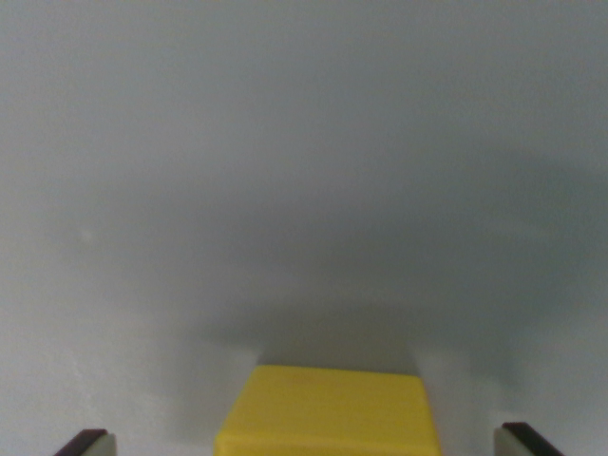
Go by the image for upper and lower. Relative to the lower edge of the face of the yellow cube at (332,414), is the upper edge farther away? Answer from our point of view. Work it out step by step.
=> Normal (right, down, forward): [0.04, -1.00, -0.09]
Result: Yes
